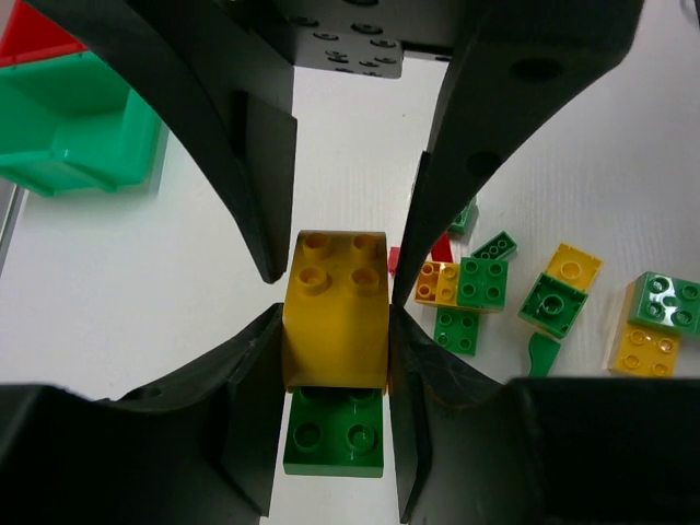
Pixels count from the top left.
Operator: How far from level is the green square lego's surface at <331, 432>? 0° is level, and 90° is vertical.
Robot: 16 degrees
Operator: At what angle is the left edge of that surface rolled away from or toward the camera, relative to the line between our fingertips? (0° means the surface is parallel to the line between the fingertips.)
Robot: Away from the camera by 1 degree
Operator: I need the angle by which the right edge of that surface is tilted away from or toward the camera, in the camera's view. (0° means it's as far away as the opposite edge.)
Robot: Toward the camera by 4 degrees
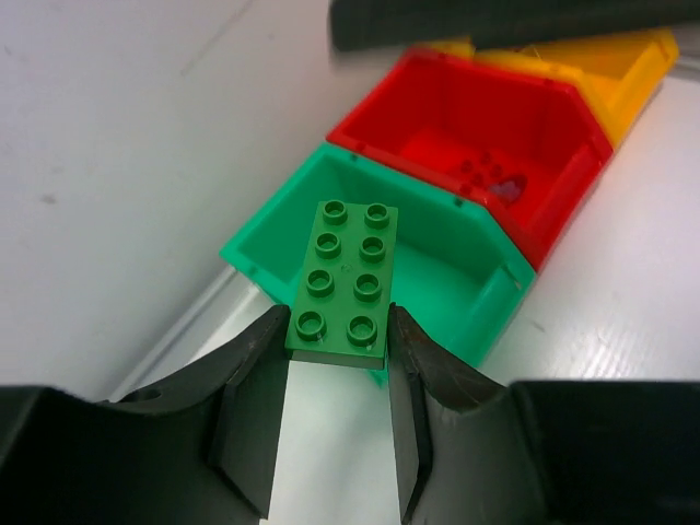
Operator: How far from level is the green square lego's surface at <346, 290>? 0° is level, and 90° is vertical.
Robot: 15 degrees
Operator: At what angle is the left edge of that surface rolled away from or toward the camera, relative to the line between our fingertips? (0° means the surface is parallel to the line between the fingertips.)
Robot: Toward the camera by 1 degree
